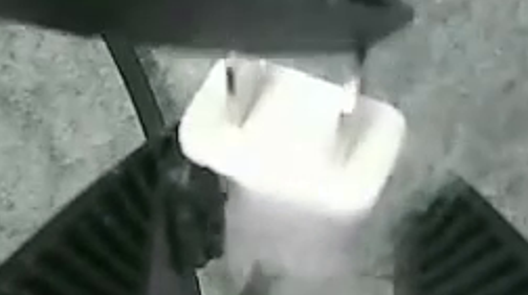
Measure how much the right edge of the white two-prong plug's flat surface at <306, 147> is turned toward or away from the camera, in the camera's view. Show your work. Normal (right, down, forward): [-0.15, -0.23, -0.96]
Result: 6° toward.
